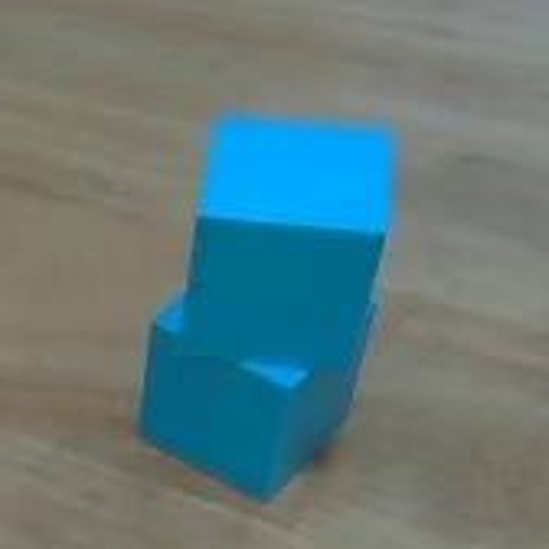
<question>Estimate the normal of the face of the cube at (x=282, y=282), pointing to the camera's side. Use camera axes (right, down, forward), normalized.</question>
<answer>[-0.08, 0.61, -0.79]</answer>
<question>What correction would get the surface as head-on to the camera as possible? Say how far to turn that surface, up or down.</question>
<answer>Turn it up by 38°</answer>
